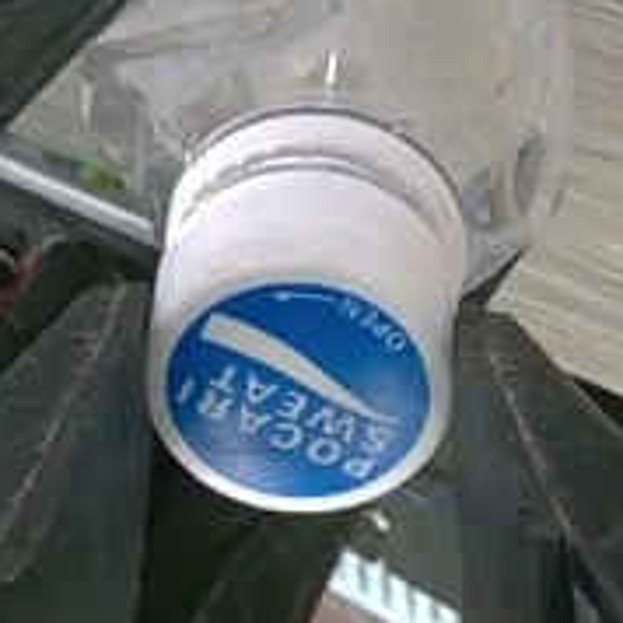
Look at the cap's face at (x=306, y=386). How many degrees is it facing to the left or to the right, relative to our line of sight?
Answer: Right by 2 degrees.
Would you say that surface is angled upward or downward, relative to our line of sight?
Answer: Down.
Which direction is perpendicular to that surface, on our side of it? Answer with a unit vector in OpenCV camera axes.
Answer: (0.03, 0.53, -0.85)
